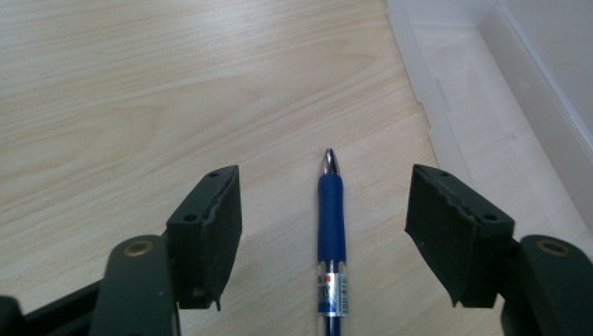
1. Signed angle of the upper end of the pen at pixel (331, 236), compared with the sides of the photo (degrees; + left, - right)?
1
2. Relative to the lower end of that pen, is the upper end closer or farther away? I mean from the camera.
Farther away.
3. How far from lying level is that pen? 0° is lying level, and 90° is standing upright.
1°.
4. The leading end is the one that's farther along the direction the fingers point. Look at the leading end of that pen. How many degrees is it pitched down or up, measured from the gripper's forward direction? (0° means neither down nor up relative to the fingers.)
43° up.
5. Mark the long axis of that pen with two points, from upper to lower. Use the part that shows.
(330, 149) and (332, 335)
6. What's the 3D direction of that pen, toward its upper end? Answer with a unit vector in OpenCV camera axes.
x=0.04, y=-0.87, z=0.49
